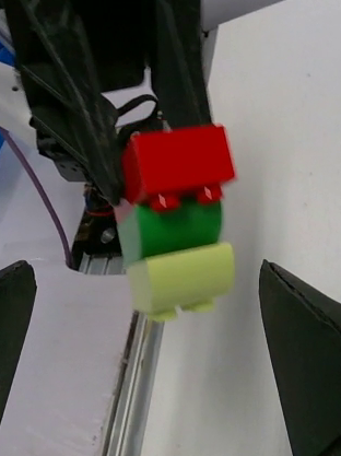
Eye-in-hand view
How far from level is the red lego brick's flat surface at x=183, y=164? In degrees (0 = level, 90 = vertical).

51°.

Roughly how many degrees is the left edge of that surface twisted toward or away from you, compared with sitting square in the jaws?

Toward by 13°.

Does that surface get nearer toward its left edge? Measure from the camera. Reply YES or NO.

YES

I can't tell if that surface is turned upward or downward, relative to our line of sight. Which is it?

Up.

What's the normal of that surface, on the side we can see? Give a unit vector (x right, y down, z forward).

(0.24, -0.10, -0.97)

